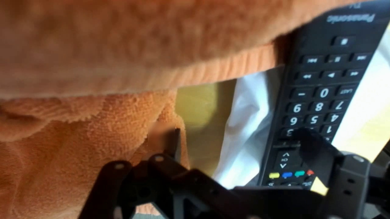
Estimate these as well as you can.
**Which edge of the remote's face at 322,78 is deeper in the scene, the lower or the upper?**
Lower

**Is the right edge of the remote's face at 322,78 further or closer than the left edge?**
Further

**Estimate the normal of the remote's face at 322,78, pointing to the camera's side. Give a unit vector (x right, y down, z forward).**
(0.08, 0.55, -0.83)

